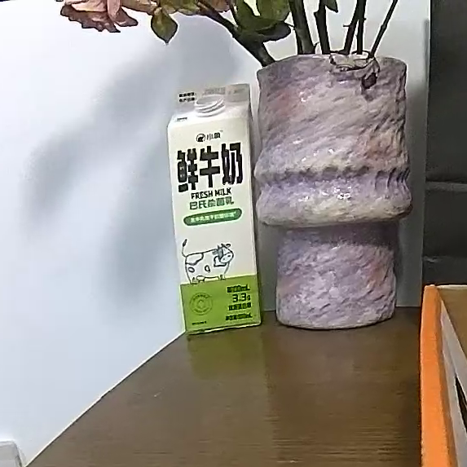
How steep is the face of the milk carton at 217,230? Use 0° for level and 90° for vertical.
89°.
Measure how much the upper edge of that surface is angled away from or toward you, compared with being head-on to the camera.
Toward by 4°.
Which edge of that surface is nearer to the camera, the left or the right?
Right.
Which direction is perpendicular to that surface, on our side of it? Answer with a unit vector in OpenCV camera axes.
(-0.12, 0.08, -0.99)
